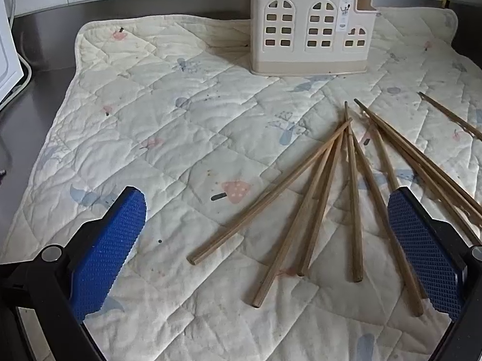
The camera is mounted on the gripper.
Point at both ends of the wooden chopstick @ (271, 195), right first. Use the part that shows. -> (349, 122) and (190, 262)
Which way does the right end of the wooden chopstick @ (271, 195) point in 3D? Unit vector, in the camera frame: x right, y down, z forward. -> (0.71, -0.56, 0.42)
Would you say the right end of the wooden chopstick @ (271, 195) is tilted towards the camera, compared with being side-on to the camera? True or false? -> False.
